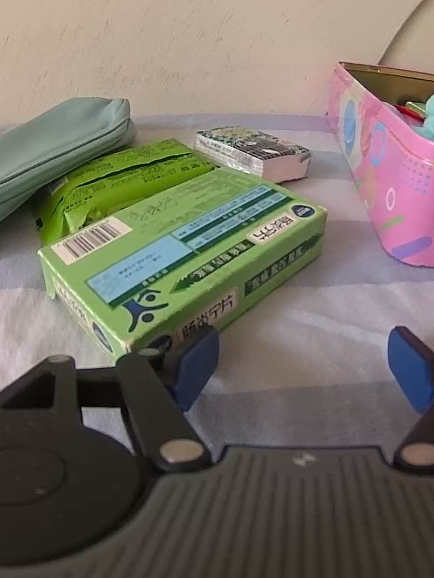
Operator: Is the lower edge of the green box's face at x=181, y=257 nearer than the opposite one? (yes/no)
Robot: yes
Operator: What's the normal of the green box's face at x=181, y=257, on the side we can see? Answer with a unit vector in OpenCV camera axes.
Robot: x=-0.03, y=-0.74, z=-0.67
